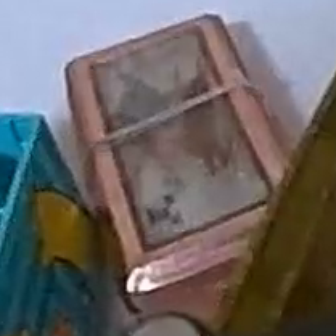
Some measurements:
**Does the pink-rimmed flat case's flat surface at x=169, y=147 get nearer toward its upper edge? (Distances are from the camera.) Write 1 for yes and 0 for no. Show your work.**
Normal (right, down, forward): x=-0.28, y=-0.68, z=-0.68
Result: 0

